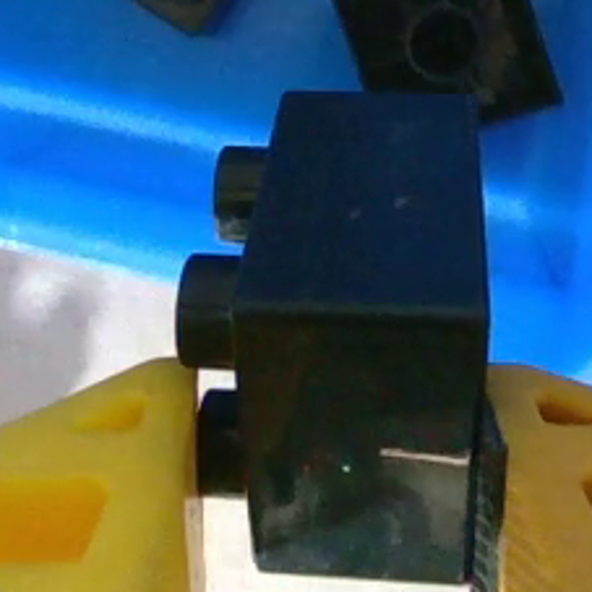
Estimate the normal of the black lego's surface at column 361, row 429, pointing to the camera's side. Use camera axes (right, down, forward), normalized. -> (-0.12, 0.59, -0.80)
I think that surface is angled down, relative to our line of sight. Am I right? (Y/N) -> Y
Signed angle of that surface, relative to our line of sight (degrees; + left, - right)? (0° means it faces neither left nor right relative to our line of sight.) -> 5
